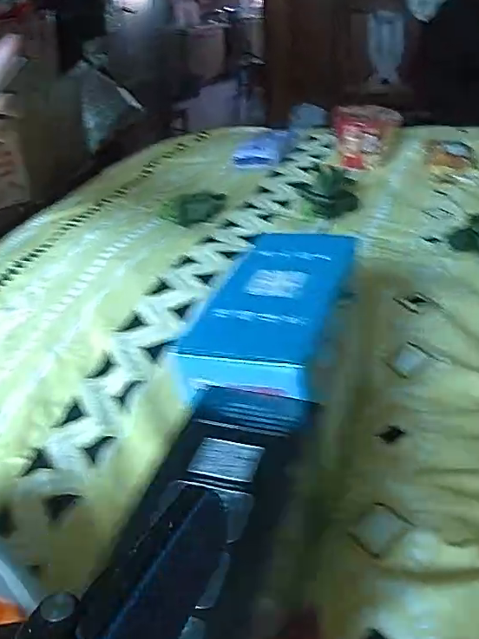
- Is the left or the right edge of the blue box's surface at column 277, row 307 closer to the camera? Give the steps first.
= Normal (right, down, forward): [-0.15, -0.84, -0.52]
Result: The right edge.
